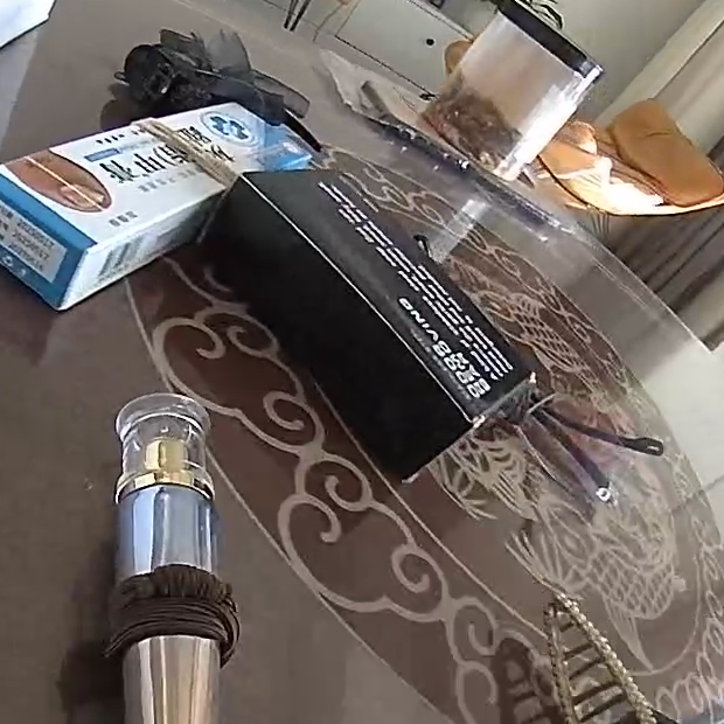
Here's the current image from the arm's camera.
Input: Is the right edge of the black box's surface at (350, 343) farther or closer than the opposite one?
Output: closer
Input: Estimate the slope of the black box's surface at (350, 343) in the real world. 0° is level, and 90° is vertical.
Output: 87 degrees
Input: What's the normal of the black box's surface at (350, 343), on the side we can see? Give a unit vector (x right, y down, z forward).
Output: x=-0.52, y=0.25, z=-0.82
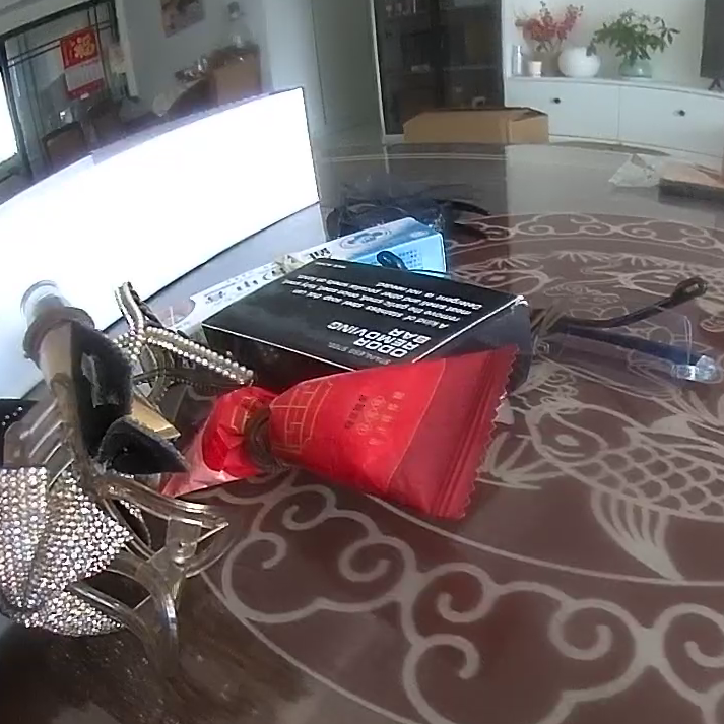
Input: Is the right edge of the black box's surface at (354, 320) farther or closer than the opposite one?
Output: closer
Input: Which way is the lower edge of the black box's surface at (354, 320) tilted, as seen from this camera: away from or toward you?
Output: toward me
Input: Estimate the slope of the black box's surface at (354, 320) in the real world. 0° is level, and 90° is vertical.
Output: 0 degrees
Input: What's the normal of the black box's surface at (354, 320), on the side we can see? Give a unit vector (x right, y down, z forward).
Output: x=-0.20, y=-0.86, z=-0.47
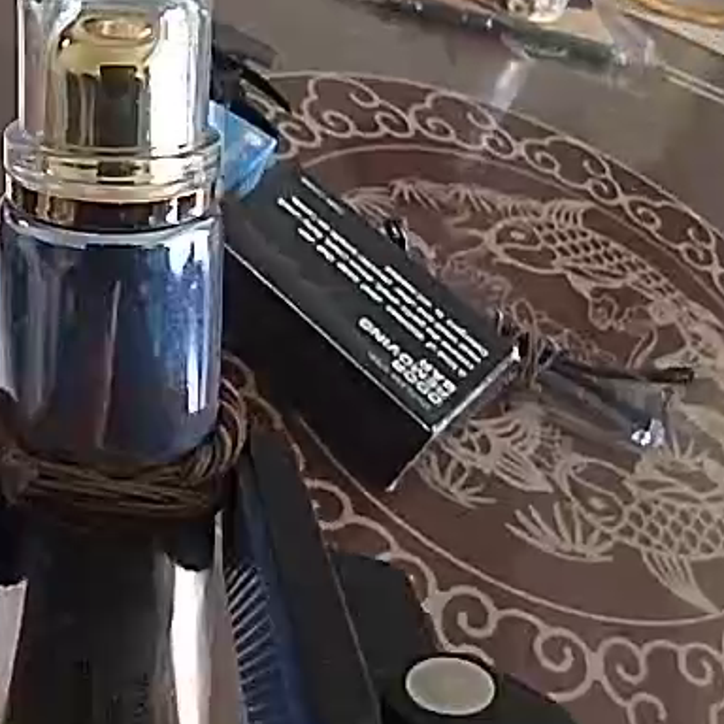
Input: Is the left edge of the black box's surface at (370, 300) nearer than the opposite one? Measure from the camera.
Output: yes
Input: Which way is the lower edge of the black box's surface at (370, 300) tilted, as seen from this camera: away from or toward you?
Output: toward me
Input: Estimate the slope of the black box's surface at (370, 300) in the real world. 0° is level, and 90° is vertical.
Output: 0 degrees
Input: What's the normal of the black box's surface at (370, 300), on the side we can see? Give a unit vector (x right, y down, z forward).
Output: x=0.41, y=-0.63, z=-0.66
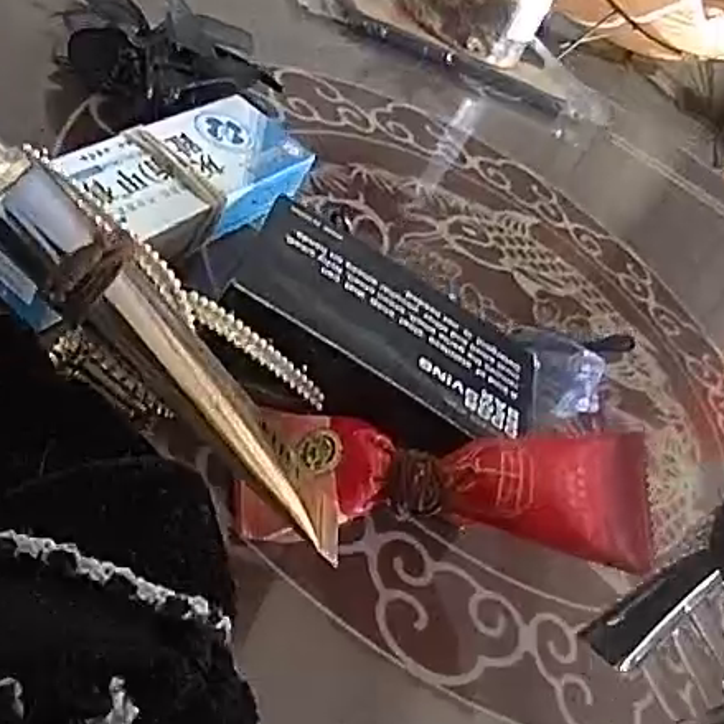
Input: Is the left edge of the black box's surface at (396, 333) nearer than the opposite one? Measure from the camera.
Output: yes
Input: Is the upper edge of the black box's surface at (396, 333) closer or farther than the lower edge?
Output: farther
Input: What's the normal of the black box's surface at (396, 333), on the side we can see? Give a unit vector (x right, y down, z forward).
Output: x=0.50, y=-0.65, z=-0.57
